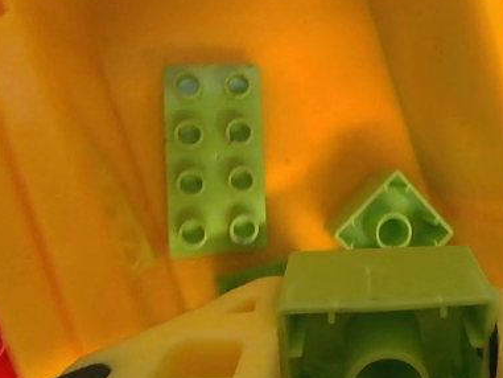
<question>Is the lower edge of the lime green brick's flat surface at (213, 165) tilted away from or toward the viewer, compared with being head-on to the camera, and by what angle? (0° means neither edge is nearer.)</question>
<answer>1 deg away</answer>
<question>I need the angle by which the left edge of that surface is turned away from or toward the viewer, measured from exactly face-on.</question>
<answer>3 deg toward</answer>
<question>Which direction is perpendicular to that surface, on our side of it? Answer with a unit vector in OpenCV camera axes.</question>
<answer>x=0.12, y=0.05, z=-0.99</answer>
